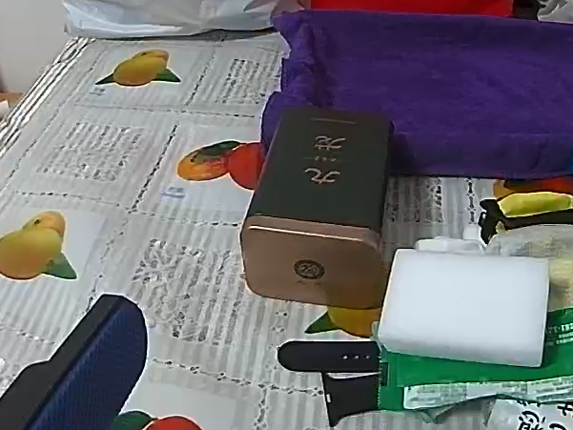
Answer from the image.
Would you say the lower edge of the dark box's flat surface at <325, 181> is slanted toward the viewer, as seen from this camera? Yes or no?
yes
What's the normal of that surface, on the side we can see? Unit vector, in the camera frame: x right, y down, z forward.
[-0.04, -0.70, -0.72]
